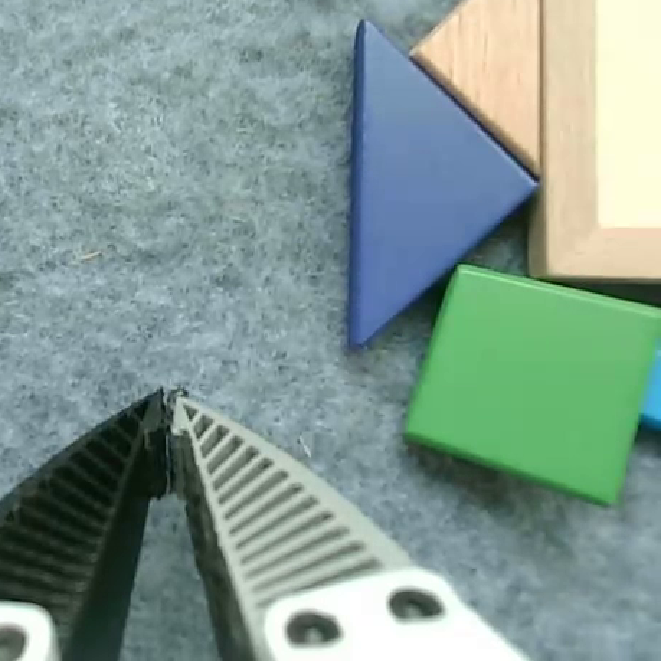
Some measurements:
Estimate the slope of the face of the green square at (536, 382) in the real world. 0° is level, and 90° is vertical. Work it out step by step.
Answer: Normal (right, down, forward): [-0.15, -0.17, -0.97]
Up: [0.10, -0.05, -0.99]
Result: 16°
